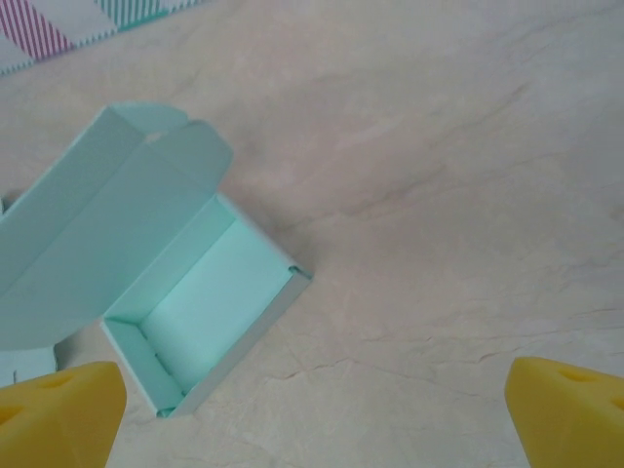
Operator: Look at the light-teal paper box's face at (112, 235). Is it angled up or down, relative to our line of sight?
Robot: Down.
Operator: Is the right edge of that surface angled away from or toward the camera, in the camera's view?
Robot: Away from the camera.
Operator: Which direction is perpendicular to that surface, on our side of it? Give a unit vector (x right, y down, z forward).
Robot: [0.71, 0.65, -0.28]
